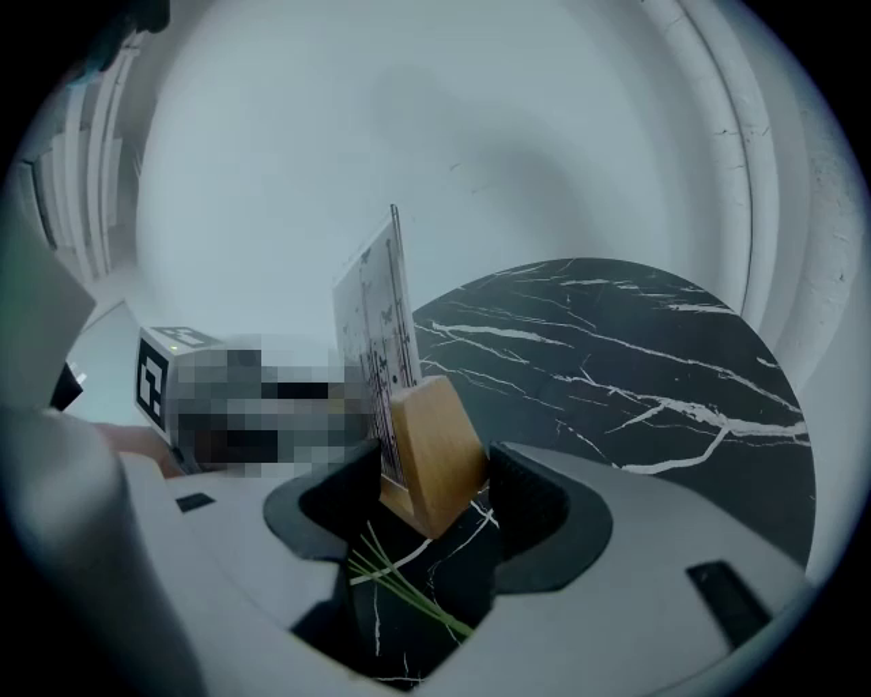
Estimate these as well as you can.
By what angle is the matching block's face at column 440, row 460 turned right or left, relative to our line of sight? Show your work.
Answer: Normal (right, down, forward): x=0.51, y=-0.15, z=-0.85
Result: 33° right
